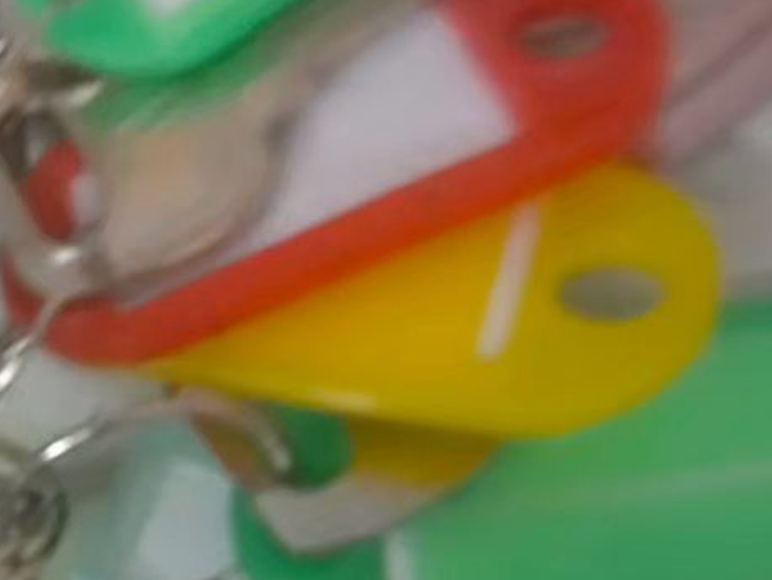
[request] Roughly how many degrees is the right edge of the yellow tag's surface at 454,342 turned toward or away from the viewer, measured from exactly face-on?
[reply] away by 4°
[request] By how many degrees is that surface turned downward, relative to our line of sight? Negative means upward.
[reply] -4
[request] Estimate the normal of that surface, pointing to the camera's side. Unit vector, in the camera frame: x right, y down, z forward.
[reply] [0.02, -0.11, -0.99]
